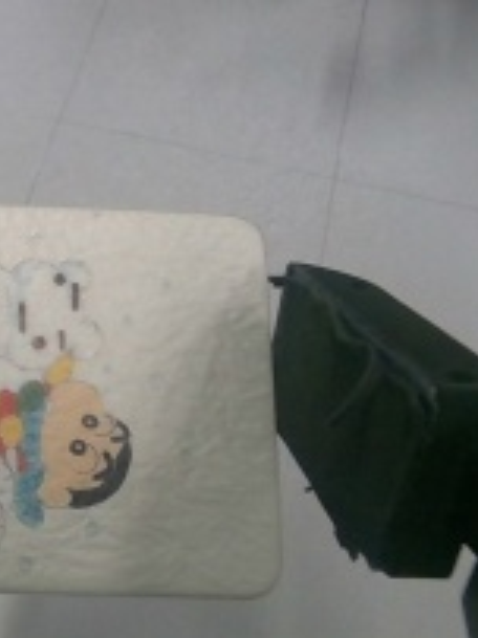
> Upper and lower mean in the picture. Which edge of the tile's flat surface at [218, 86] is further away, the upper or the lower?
The upper edge
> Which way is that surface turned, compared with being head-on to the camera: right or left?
Right
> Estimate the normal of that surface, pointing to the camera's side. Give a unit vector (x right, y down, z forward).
x=0.23, y=-0.50, z=-0.83
